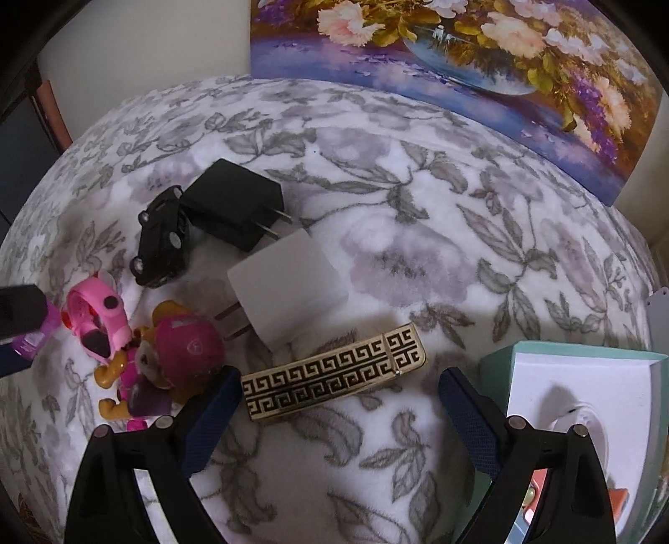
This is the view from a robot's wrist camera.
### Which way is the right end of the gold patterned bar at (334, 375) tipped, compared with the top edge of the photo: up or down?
up

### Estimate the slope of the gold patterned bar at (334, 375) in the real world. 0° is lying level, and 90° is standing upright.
2°

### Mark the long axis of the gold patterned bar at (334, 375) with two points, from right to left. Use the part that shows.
(421, 341) and (245, 402)

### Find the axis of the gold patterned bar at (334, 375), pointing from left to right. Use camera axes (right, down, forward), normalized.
(0.94, -0.30, 0.14)

